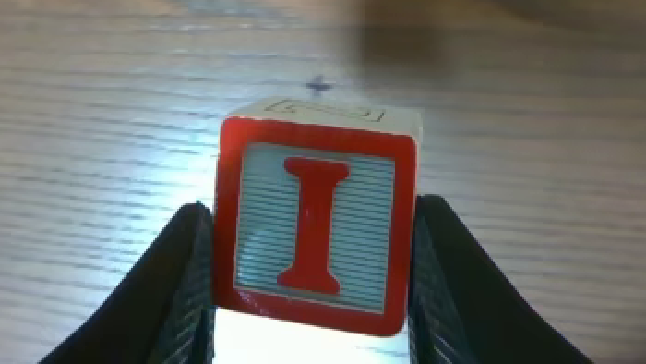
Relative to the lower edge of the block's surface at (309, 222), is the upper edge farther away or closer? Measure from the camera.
closer

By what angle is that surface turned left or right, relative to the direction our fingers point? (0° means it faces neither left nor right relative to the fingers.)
left by 11 degrees

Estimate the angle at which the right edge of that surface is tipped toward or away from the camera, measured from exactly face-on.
toward by 10 degrees

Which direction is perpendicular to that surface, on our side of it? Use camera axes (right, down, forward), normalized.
x=-0.14, y=0.16, z=-0.98

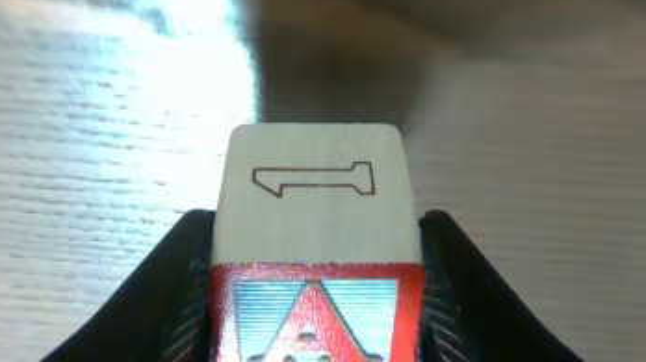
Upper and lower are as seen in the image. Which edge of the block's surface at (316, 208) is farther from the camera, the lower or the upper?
upper

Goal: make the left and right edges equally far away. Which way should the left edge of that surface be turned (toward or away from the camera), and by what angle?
0 degrees

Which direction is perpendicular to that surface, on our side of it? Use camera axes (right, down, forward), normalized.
x=0.00, y=-0.72, z=-0.69

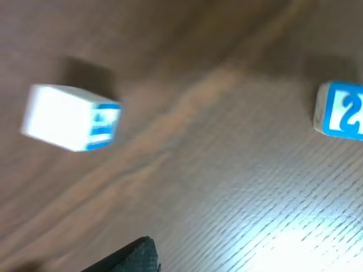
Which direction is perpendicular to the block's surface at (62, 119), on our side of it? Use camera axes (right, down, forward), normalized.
x=-0.29, y=0.13, z=-0.95

